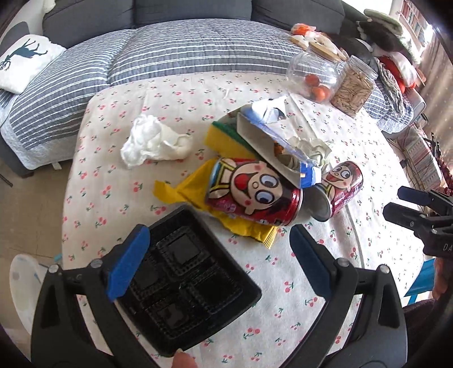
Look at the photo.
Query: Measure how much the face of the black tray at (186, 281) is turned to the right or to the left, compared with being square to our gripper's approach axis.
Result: right by 8 degrees
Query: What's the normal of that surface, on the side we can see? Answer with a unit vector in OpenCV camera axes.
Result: (0.15, -0.46, -0.88)
